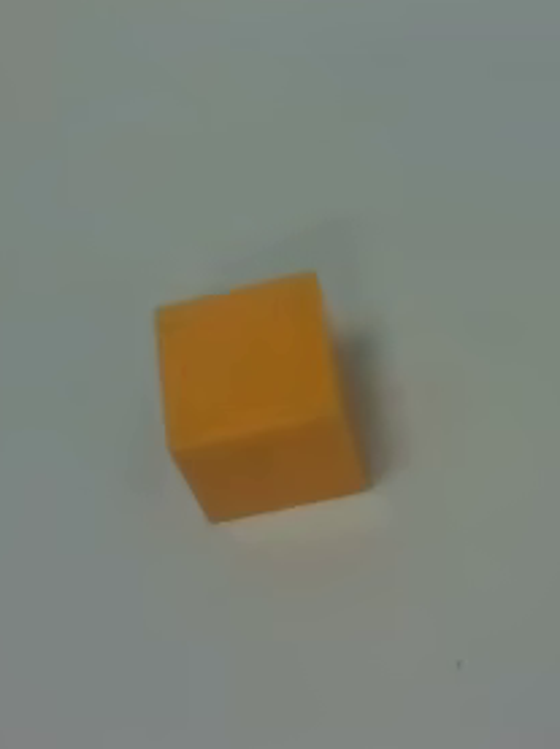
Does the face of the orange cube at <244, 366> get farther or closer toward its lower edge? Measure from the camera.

Closer.

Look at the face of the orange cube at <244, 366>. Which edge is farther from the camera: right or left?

Left.

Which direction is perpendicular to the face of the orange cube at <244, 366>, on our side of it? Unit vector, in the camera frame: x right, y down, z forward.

x=-0.19, y=-0.49, z=-0.85

